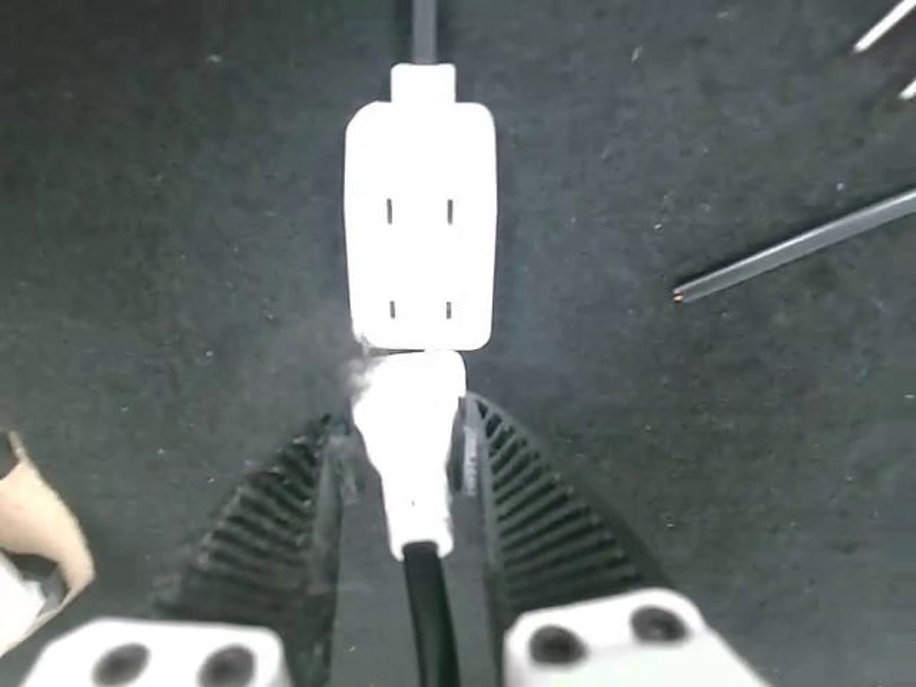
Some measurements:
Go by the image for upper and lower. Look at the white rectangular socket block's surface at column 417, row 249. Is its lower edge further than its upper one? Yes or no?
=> yes
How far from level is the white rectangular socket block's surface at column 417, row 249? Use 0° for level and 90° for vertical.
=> 9 deg
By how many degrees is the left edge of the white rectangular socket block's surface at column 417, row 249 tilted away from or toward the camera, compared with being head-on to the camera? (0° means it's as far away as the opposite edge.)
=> 0 deg
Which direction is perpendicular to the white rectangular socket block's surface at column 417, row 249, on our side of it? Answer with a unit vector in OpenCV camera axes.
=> x=0.07, y=0.36, z=-0.93
